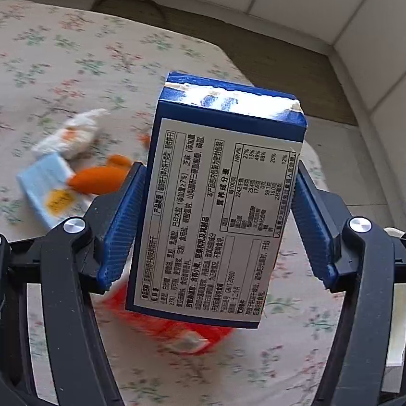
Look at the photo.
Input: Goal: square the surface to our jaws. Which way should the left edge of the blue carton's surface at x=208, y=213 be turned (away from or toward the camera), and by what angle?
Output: Turn it away from the camera by 5 degrees.
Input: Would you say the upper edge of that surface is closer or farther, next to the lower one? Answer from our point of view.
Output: Closer.
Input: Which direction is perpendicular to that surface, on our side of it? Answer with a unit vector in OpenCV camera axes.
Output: x=0.05, y=0.25, z=-0.97
